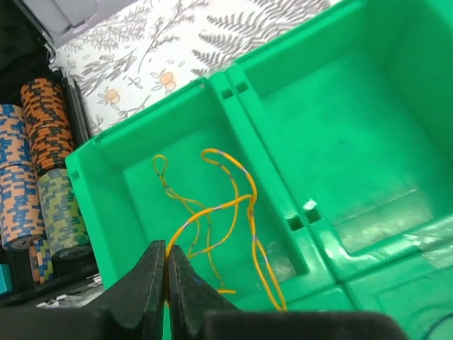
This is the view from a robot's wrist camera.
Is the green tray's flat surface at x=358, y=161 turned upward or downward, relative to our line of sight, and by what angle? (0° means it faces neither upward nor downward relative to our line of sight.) Up by 21°.
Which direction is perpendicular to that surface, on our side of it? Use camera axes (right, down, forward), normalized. (-0.17, -0.34, -0.93)
